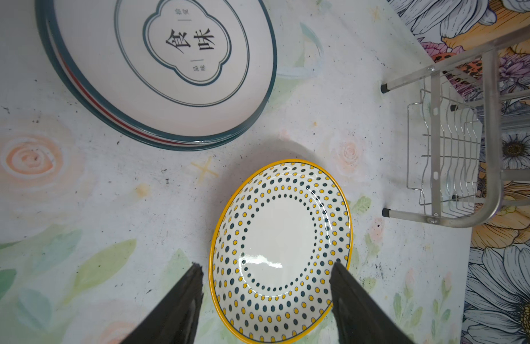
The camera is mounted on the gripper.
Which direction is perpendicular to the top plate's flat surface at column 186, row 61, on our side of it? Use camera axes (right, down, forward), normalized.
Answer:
[0.45, -0.02, -0.89]
